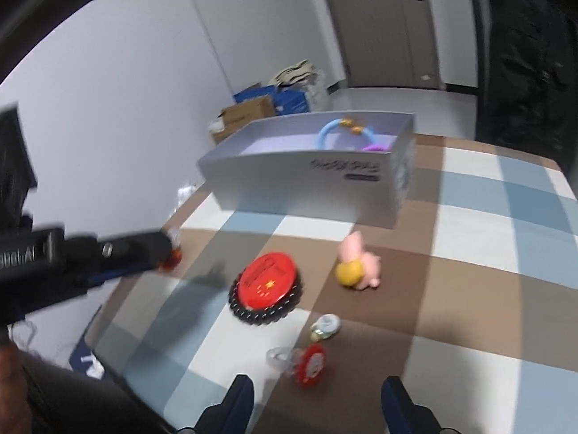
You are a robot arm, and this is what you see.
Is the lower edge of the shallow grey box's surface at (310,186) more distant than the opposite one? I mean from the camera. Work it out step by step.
Normal (right, down, forward): x=-0.48, y=0.63, z=-0.62
Result: Yes.

